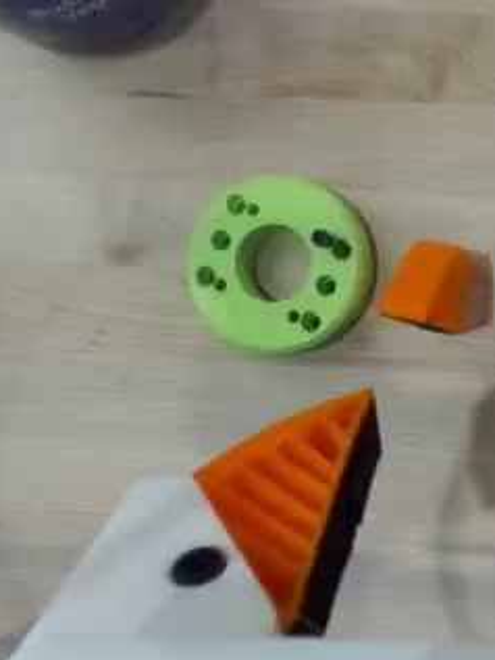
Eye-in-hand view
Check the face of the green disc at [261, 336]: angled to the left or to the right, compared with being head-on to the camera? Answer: left
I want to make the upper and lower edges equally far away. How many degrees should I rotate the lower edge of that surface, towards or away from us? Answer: turn it 3° away from us
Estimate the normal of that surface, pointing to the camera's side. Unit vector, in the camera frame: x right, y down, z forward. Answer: x=-0.41, y=-0.06, z=-0.91
